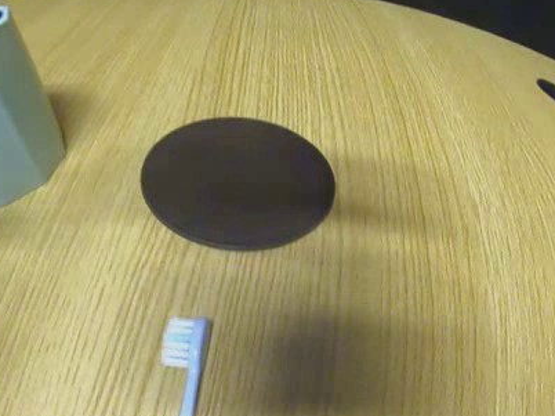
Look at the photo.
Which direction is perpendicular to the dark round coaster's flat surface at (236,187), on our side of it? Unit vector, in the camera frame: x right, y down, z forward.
(0.11, -0.62, -0.77)
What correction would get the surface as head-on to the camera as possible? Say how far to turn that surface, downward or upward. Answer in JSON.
{"turn": "down", "degrees": 42}
